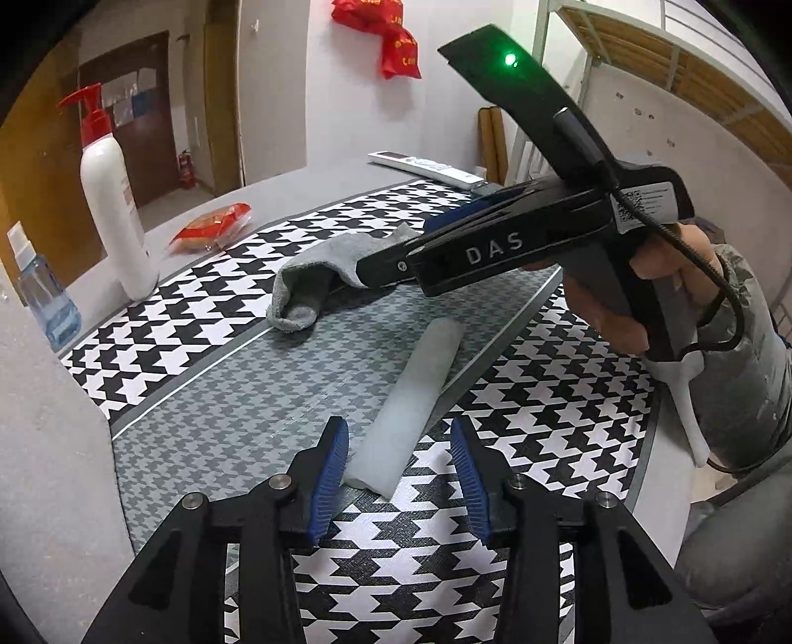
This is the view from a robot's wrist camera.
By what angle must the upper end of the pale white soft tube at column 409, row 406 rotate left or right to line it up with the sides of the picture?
turn it left by 27 degrees

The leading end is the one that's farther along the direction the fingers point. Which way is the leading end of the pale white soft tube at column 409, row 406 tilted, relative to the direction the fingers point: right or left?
right

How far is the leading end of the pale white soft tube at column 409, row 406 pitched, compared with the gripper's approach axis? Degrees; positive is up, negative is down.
33

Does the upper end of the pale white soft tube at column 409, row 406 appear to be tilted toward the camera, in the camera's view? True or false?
false

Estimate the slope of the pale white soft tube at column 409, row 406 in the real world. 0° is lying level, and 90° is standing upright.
2 degrees

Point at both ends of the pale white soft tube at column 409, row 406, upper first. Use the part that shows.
column 452, row 318 and column 364, row 493

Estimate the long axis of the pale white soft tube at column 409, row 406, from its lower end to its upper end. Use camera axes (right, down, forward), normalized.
(0.42, -0.63, 0.65)

